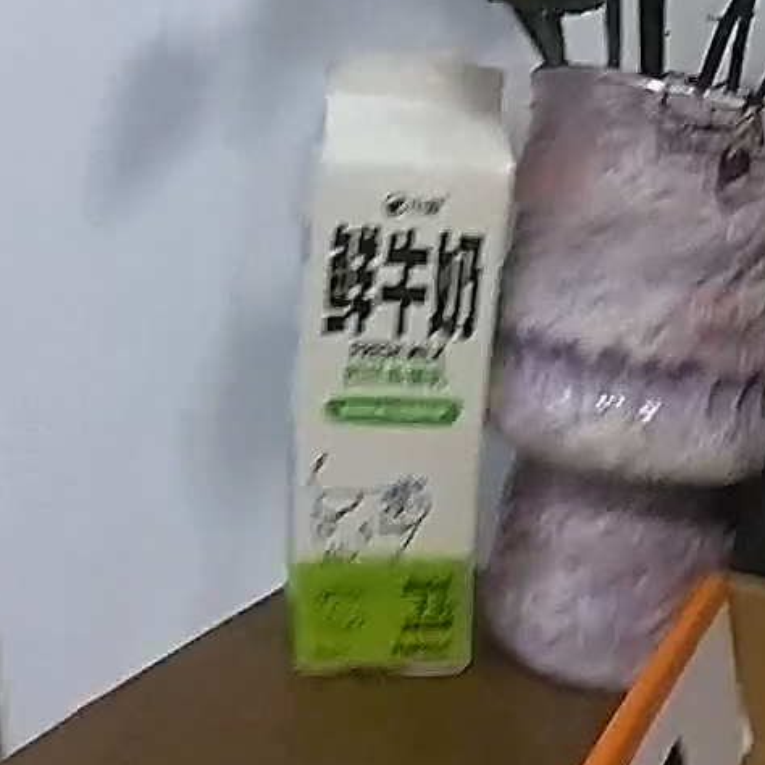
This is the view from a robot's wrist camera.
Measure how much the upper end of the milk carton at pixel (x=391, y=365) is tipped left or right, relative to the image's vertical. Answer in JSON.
{"direction": "right", "degrees": 4}
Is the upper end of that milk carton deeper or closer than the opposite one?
Closer.
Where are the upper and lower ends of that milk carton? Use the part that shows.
(x=426, y=57) and (x=381, y=675)
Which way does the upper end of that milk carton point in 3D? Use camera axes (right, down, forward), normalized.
x=0.06, y=-0.98, z=-0.21
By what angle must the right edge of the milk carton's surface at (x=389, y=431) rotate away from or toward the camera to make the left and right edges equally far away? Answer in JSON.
{"turn": "toward", "degrees": 6}
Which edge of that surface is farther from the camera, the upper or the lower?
The lower edge.
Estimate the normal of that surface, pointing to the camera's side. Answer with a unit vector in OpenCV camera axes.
x=0.10, y=0.24, z=-0.97
